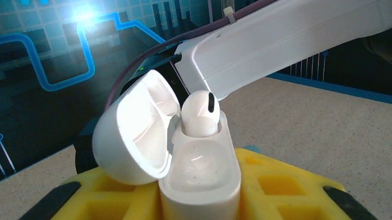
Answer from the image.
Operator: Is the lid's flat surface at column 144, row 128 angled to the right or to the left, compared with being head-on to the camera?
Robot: Right
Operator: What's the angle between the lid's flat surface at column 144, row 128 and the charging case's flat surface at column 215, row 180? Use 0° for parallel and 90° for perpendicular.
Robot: 63 degrees
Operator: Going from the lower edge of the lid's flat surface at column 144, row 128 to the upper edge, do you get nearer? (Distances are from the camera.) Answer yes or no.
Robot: No
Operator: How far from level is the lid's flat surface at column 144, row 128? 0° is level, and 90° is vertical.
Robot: 68 degrees
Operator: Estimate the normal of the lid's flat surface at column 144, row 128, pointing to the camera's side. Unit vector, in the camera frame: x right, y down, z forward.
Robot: [0.87, -0.44, -0.21]
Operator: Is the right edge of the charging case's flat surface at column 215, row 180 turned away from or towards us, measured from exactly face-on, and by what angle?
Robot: 0 degrees
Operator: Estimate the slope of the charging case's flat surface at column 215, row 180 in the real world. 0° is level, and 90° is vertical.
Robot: 6 degrees
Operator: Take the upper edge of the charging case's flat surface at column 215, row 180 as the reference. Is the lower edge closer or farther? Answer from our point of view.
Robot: Closer
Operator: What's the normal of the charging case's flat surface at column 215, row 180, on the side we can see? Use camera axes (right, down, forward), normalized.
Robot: [-0.03, -0.89, -0.45]
